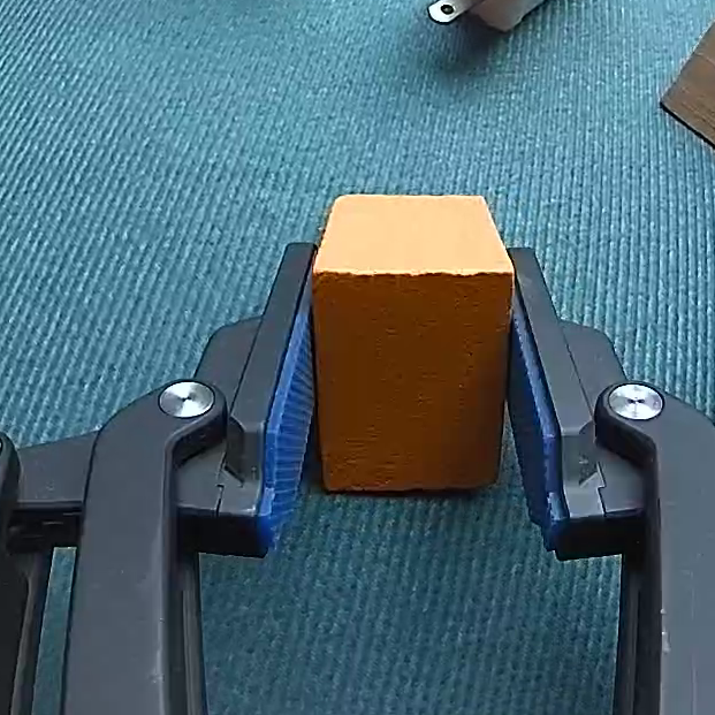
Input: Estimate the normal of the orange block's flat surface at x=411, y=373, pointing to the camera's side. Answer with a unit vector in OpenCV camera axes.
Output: (-0.04, 0.49, -0.87)
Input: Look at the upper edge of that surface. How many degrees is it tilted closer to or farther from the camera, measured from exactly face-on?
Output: closer by 30°
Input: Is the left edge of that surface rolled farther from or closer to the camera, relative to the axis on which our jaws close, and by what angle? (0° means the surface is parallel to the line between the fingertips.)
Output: closer by 1°
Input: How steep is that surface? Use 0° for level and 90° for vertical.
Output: 46°
